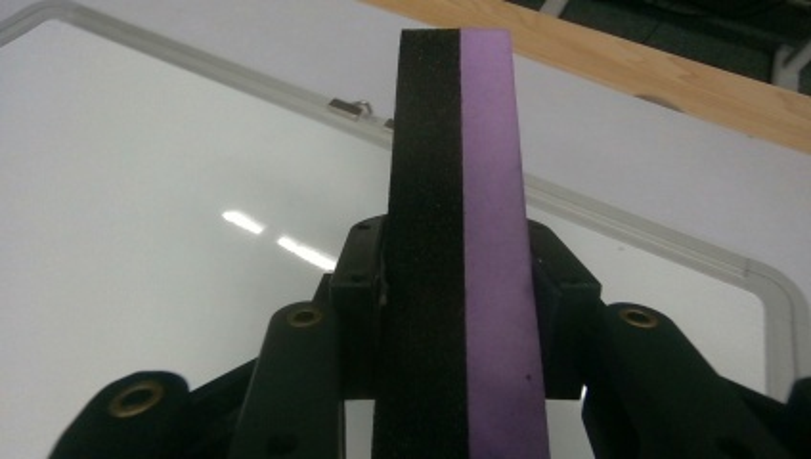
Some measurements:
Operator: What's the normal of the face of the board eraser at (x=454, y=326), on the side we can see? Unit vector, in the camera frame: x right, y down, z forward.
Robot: x=-0.01, y=-0.47, z=-0.88
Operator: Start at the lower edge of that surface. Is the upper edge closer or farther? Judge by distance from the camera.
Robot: farther
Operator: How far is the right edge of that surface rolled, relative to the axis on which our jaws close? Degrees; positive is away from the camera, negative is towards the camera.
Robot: -1
